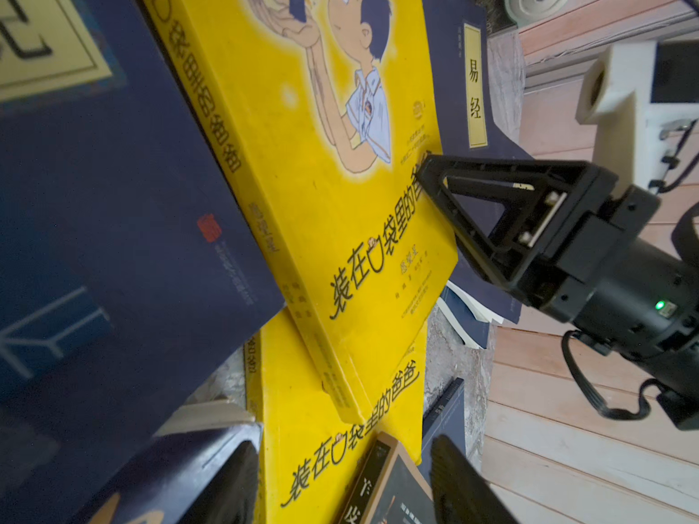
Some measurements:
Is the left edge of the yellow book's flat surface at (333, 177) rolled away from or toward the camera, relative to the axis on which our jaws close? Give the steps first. Normal (right, down, forward): x=0.74, y=0.04, z=-0.67
Line between the fingertips: x=1.00, y=0.00, z=0.01
Result: toward
